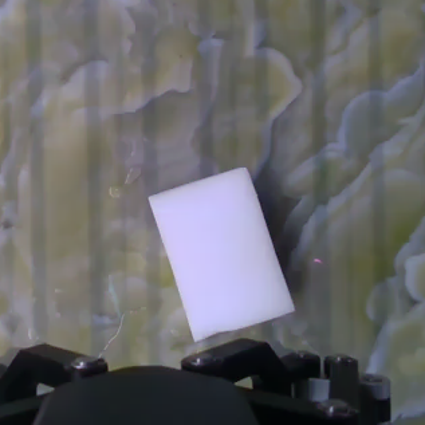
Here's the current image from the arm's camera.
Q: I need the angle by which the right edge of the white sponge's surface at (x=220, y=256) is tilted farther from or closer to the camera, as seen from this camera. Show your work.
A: Normal (right, down, forward): [-0.02, 0.03, -1.00]
Result: 0°
